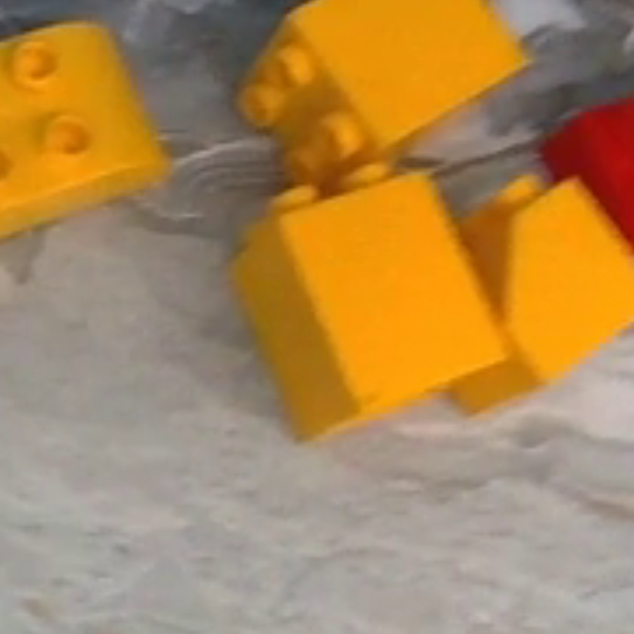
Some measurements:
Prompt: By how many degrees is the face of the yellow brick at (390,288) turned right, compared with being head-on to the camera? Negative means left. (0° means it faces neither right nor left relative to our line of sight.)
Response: 22

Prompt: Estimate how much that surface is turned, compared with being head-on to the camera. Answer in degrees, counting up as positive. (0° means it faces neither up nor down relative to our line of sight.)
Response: 18

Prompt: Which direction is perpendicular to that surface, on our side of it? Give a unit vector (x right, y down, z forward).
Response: [0.31, -0.27, -0.91]

